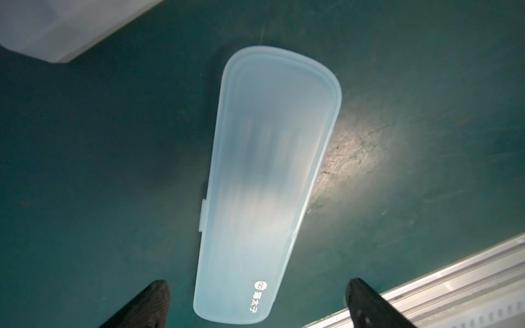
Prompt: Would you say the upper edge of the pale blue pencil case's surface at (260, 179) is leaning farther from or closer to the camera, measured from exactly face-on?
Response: Closer.

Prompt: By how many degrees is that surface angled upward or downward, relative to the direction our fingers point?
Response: 5 deg up.

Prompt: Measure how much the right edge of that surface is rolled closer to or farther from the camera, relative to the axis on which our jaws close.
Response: 3 deg farther.

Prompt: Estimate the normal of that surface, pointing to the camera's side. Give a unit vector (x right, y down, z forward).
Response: x=0.07, y=0.34, z=-0.94

